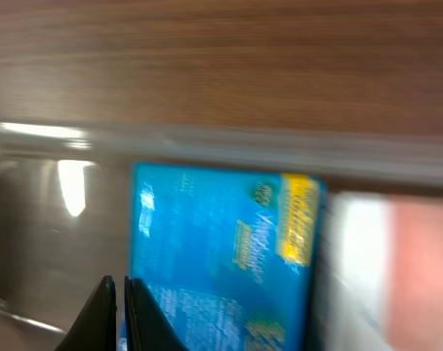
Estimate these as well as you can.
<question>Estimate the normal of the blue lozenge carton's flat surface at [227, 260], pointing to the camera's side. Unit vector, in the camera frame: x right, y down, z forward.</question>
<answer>[-0.03, -0.03, -1.00]</answer>
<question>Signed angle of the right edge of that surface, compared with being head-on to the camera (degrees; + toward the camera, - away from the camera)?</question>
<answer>1</answer>
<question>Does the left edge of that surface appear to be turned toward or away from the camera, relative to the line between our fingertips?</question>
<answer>away</answer>
